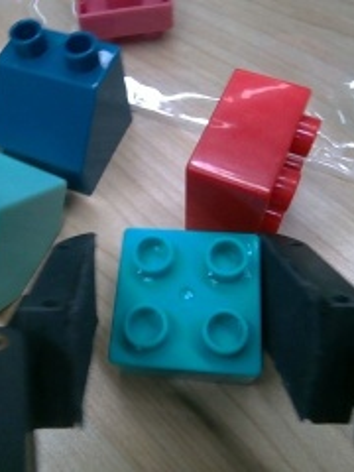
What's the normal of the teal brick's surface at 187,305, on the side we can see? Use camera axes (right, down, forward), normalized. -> x=0.00, y=-0.39, z=-0.92
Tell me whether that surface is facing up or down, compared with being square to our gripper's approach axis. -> up
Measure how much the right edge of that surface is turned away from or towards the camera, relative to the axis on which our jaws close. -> 5° towards
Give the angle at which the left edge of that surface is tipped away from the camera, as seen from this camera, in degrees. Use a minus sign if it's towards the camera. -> -1
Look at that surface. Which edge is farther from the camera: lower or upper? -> upper
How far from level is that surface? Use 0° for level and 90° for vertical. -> 1°
